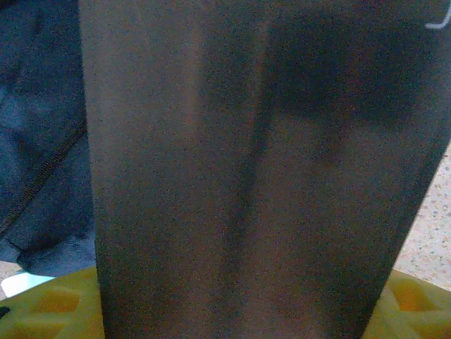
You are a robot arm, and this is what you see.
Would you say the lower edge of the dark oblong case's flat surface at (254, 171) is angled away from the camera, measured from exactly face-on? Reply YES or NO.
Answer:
YES
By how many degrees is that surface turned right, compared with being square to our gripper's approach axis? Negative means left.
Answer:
-2
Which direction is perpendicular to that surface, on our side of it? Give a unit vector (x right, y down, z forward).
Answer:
x=-0.05, y=0.35, z=-0.94
